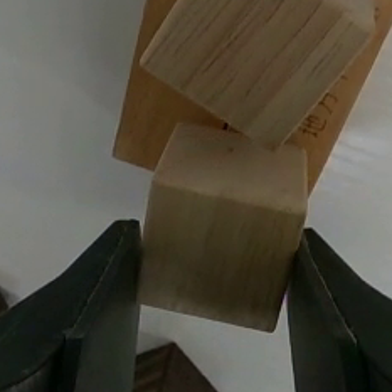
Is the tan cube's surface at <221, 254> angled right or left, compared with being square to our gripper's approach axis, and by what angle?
Left by 8 degrees.
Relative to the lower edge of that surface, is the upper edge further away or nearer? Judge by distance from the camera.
Nearer.
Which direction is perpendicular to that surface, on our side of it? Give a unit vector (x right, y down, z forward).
(-0.15, 0.47, -0.87)
